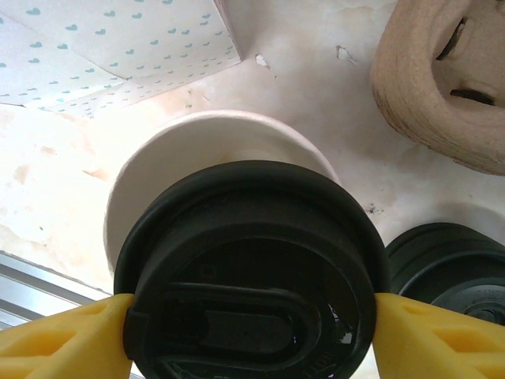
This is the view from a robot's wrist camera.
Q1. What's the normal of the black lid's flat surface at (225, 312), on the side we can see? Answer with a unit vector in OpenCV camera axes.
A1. (0.04, 0.30, -0.95)

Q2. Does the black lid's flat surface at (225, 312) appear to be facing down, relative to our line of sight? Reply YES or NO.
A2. YES

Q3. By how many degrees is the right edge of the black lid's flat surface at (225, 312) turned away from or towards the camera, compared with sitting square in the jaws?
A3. Away from the camera by 2 degrees.

